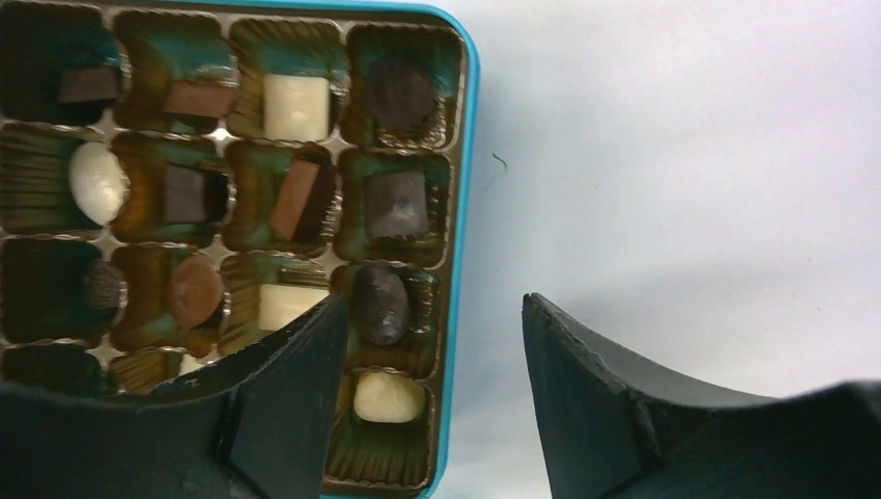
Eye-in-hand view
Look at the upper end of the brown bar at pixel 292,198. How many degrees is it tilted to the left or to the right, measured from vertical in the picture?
22° to the right.
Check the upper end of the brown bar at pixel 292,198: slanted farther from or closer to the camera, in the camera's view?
Closer to the camera.
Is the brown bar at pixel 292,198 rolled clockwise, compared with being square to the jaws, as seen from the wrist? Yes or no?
Yes.
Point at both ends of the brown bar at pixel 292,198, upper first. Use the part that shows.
307,160 and 277,236
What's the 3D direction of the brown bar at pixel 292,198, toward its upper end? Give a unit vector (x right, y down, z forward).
(0.42, -0.90, -0.15)
